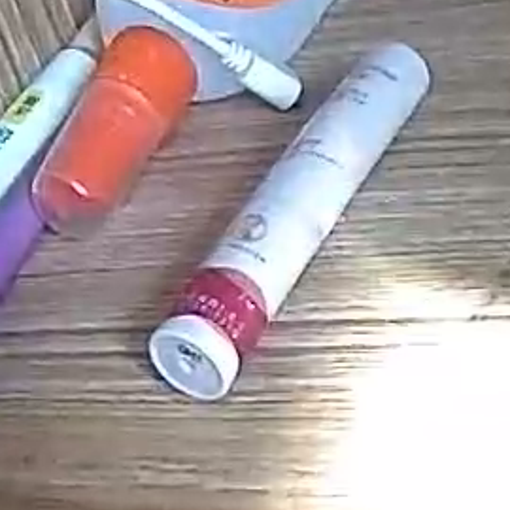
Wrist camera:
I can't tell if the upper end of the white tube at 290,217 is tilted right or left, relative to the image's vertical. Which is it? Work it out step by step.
Ends: upper 413,50; lower 178,391
Result: Right.

